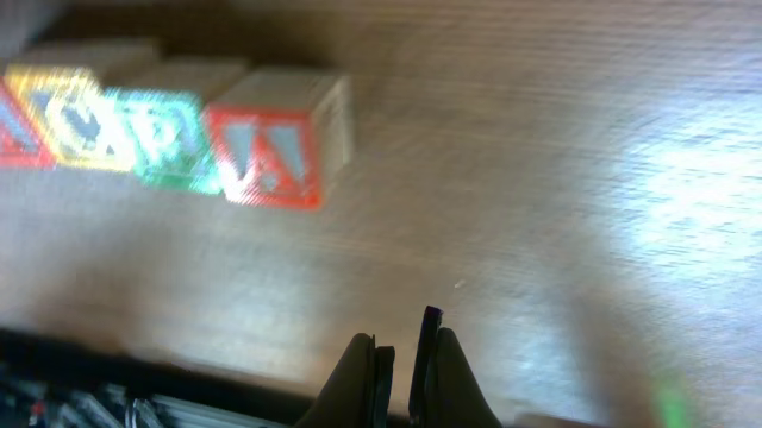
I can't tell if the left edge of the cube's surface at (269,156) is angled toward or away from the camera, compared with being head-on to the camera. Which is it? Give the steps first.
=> Normal (right, down, forward): [-0.18, 0.61, -0.77]
Result: Away
